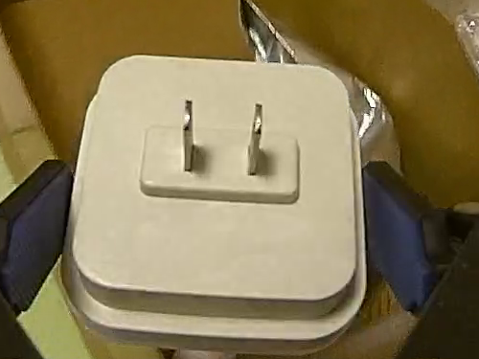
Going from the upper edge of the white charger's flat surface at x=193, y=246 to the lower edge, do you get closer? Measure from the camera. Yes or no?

Yes

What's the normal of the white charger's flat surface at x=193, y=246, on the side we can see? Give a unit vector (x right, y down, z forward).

(0.04, -0.55, -0.84)

